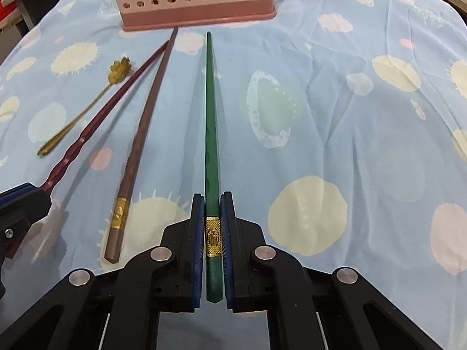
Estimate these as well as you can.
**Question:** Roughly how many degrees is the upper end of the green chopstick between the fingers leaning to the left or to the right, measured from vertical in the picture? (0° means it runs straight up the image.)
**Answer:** 1 deg to the left

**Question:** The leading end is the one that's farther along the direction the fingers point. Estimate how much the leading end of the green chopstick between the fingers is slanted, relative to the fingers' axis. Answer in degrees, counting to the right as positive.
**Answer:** -1

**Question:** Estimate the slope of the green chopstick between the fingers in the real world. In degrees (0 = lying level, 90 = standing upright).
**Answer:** 12 deg

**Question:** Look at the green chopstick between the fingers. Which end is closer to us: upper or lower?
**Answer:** the lower end

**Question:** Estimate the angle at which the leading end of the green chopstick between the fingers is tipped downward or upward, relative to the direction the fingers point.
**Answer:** 27 deg upward

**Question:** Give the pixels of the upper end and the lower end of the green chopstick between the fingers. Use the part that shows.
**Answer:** (209, 32) and (215, 302)

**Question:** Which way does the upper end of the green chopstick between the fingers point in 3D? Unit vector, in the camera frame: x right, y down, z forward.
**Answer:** [-0.07, -0.77, 0.64]

